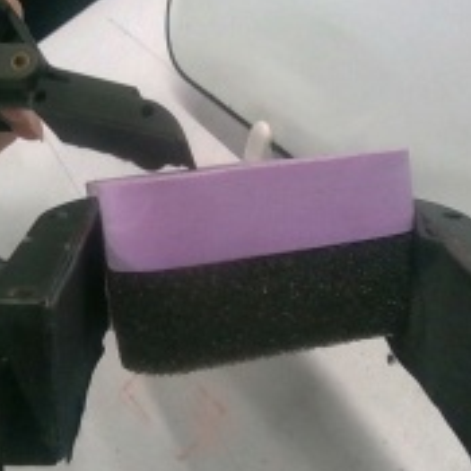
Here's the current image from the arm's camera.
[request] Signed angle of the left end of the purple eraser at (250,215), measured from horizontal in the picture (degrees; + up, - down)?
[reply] -7
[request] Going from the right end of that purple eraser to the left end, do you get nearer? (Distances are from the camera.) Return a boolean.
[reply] true
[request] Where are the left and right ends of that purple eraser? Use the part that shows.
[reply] (95,234) and (413,196)
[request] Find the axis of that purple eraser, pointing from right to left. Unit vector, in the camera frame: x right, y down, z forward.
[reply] [-0.97, 0.12, -0.19]
